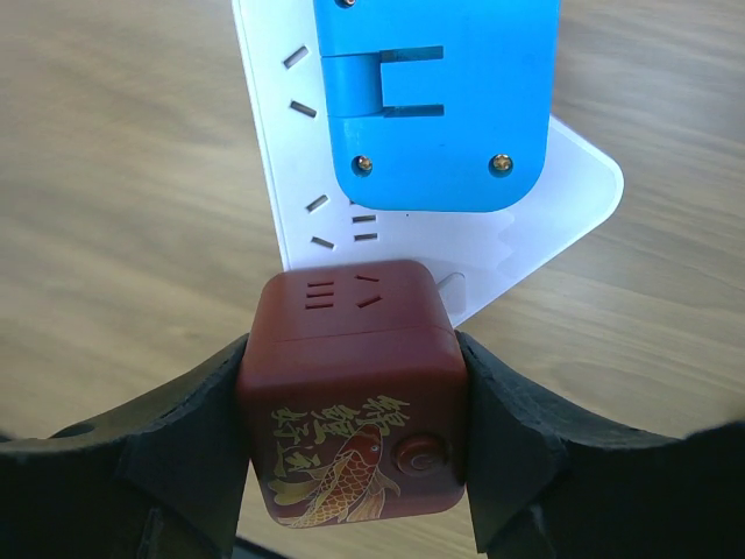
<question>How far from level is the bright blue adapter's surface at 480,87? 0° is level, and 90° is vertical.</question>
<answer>11 degrees</answer>
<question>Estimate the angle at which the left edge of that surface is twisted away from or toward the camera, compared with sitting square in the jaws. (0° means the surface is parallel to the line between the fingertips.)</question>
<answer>Away by 18 degrees</answer>
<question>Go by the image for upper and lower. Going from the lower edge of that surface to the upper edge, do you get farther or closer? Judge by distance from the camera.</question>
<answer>Closer</answer>
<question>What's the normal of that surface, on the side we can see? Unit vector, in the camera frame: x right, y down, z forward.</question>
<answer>[-0.30, 0.57, -0.76]</answer>
